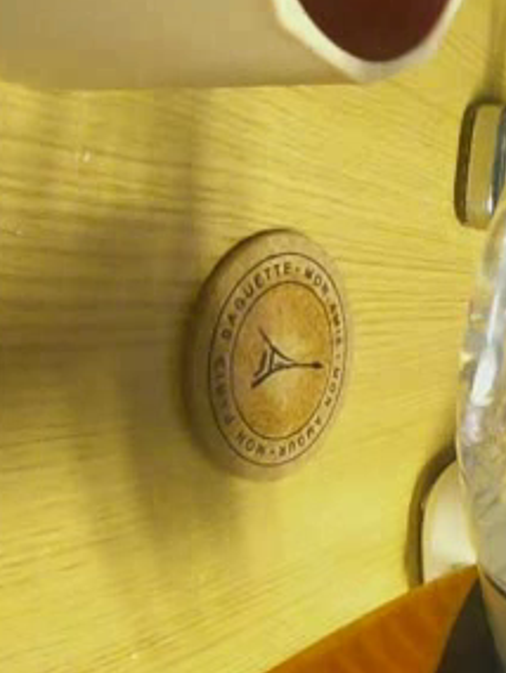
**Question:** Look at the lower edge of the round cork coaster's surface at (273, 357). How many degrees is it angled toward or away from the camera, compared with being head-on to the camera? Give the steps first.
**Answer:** Normal (right, down, forward): [0.76, 0.05, -0.65]
Result: Away by 5°.

